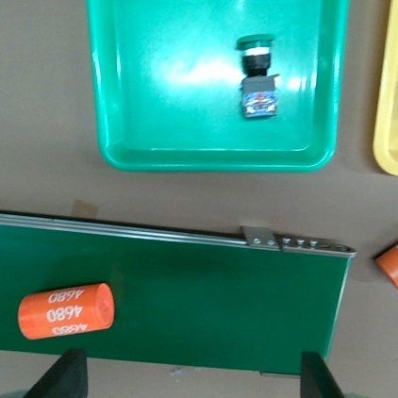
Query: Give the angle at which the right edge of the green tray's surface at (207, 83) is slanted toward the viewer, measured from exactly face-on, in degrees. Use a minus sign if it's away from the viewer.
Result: 1
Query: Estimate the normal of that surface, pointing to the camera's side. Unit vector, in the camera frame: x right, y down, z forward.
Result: (-0.04, 0.22, -0.98)
